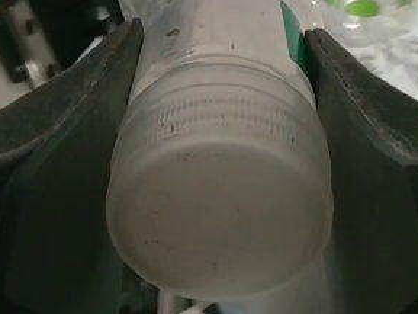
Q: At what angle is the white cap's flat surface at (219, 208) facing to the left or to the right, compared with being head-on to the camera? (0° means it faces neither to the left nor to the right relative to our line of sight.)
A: 1 degree left.
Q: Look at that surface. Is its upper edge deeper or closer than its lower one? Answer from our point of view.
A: Closer.
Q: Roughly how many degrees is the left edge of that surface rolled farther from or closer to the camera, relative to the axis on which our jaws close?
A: 1 degree closer.
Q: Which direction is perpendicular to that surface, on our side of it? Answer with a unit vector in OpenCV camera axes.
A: x=-0.03, y=0.62, z=-0.78
